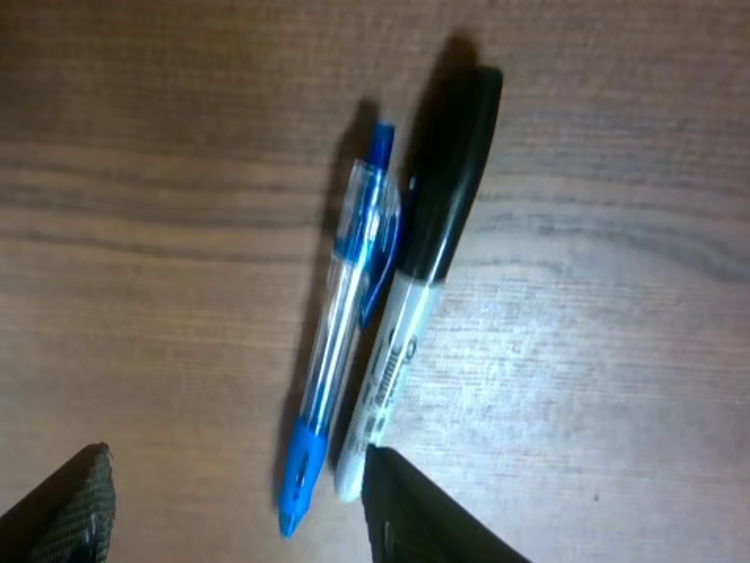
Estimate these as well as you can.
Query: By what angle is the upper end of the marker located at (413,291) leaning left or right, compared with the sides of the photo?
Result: Right by 18 degrees.
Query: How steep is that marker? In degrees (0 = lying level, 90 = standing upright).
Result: 0 degrees.
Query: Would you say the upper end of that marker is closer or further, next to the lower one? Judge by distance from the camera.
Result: Closer.
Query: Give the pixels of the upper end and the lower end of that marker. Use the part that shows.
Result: (485,67) and (343,500)
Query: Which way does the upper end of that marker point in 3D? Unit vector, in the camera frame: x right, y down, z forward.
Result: x=0.24, y=-0.88, z=-0.41
